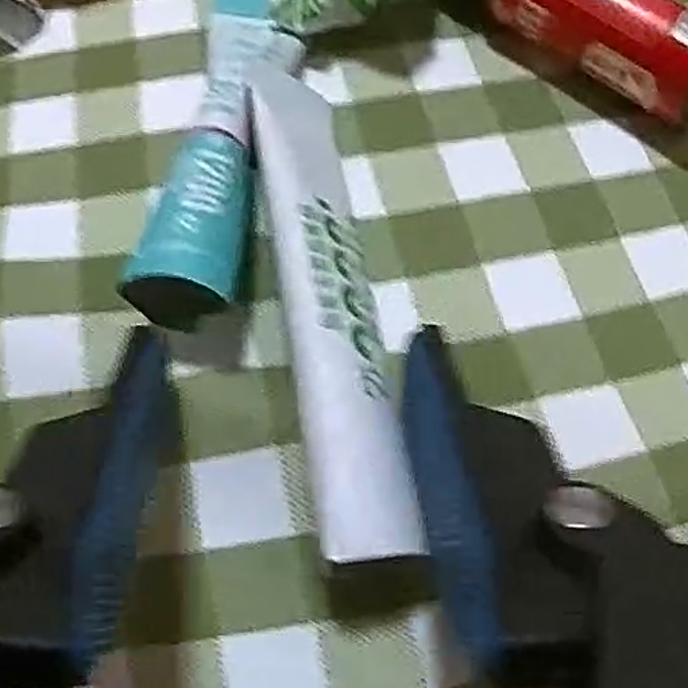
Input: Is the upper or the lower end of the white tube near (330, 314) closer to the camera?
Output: lower
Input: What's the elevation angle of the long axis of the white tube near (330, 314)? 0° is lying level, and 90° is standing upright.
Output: 5°
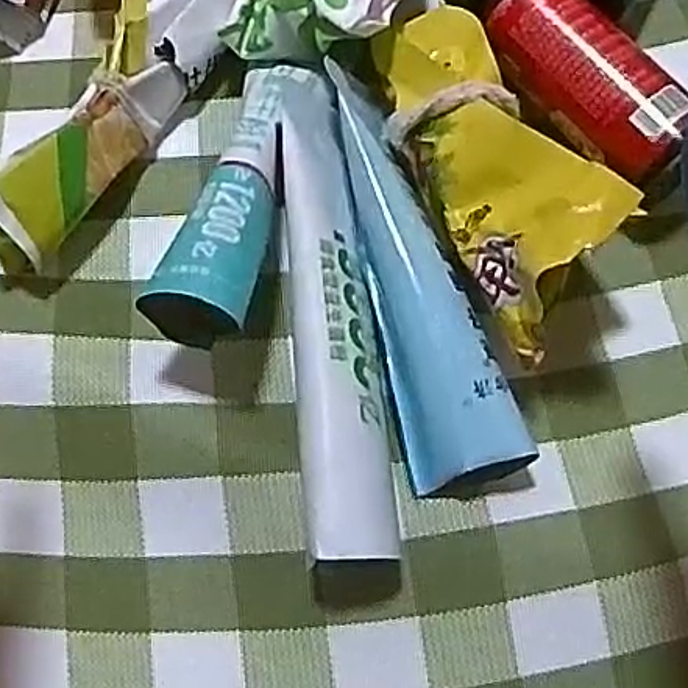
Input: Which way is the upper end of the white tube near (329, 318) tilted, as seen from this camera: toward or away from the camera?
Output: away
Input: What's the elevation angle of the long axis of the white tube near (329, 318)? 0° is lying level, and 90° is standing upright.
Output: 1°
